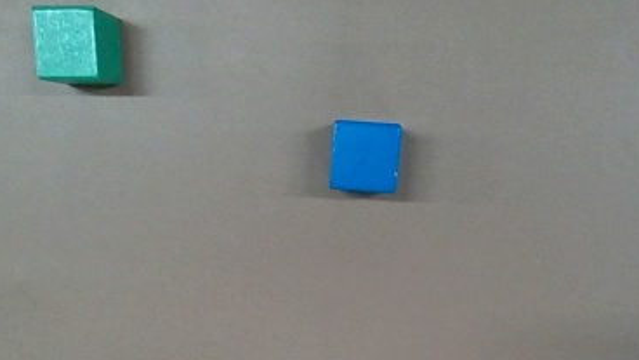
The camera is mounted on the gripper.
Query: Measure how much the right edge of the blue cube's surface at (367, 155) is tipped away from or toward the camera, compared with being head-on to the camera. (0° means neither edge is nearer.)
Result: 2° toward the camera.
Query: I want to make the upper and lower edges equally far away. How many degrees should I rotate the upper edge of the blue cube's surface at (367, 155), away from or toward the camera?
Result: 0°.
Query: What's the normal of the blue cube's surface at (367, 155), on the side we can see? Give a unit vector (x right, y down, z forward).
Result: (-0.10, 0.03, -0.99)
